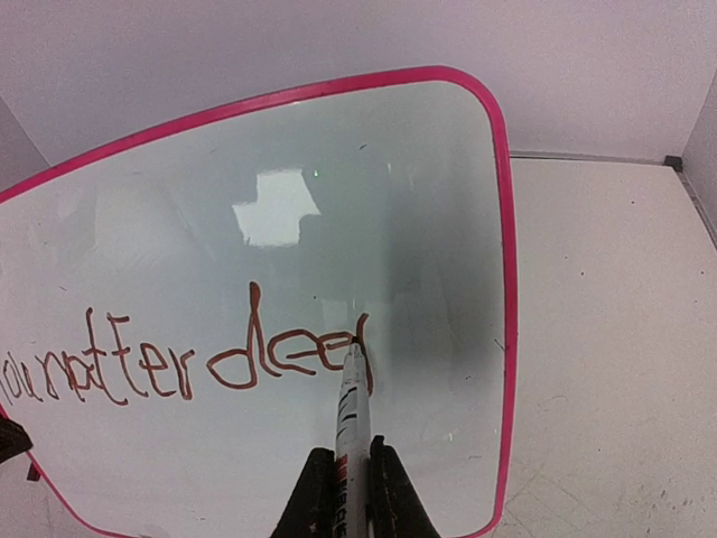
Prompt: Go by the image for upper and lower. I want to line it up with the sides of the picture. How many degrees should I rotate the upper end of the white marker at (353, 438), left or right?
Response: Turn it 1° left

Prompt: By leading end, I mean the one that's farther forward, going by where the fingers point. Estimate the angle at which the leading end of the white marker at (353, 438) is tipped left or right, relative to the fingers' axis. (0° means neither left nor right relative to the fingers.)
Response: 1° right

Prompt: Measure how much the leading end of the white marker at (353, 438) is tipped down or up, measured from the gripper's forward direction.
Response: 17° down

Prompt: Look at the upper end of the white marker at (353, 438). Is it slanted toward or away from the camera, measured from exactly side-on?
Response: Away

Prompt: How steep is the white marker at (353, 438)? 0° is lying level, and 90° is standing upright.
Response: 44°

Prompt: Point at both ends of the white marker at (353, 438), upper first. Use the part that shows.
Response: (355, 339) and (351, 537)

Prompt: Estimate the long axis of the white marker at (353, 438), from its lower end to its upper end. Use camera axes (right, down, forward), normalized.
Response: [0.00, -0.15, 0.99]

